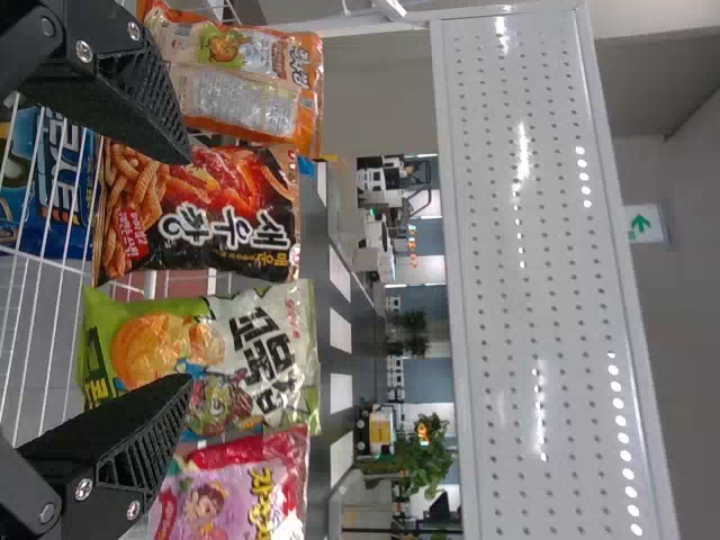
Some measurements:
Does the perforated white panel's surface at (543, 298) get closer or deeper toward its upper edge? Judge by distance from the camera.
deeper
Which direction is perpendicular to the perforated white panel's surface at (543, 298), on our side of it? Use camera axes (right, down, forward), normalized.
x=-0.12, y=-0.23, z=-0.97
